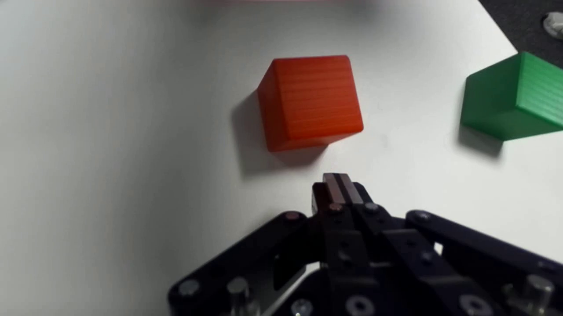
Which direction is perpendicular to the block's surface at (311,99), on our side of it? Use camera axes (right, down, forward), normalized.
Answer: (0.25, -0.12, -0.96)
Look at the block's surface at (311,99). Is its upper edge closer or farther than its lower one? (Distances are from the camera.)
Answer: farther
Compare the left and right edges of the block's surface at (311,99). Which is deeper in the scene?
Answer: the right edge
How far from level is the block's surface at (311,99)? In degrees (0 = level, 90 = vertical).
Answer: 2°
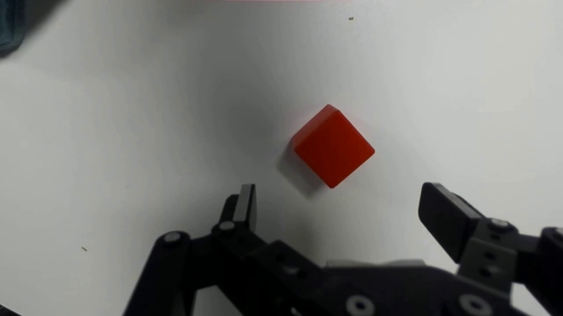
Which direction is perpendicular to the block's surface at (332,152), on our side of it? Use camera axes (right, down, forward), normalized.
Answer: (-0.05, 0.30, -0.95)
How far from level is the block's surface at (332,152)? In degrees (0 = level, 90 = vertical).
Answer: 4°
